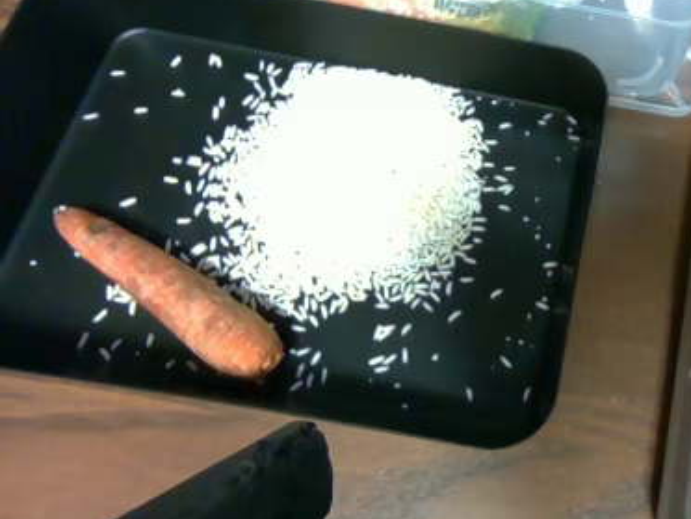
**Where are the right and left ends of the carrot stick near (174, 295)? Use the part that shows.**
(273, 367) and (59, 211)

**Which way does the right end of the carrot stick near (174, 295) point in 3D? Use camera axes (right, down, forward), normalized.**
(0.71, 0.51, -0.48)

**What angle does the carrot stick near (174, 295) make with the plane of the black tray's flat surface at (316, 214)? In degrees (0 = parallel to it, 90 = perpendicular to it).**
6 deg.

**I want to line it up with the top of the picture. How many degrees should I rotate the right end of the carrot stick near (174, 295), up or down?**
Turn it up by 36 deg.

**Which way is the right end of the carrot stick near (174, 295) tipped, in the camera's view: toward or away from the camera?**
Toward.

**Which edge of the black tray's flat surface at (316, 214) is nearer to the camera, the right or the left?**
Right.

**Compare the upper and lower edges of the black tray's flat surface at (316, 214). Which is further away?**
Upper.

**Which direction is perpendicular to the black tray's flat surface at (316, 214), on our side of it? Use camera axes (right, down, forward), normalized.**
(-0.27, -0.28, -0.92)

